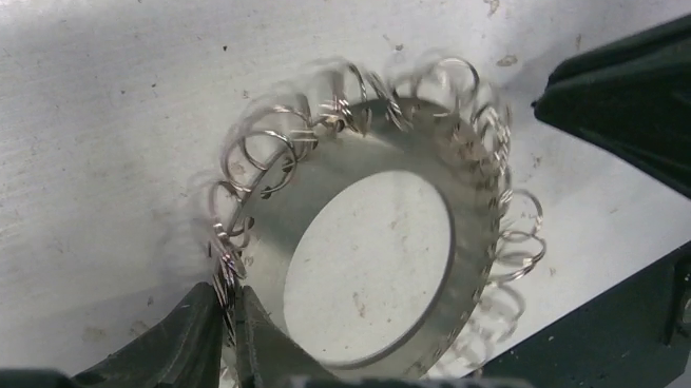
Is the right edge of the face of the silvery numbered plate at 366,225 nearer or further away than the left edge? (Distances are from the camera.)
further away
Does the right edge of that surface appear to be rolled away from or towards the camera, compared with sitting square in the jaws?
away
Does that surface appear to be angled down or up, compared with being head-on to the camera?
down
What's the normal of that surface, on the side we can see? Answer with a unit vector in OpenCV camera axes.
[0.58, 0.26, -0.77]
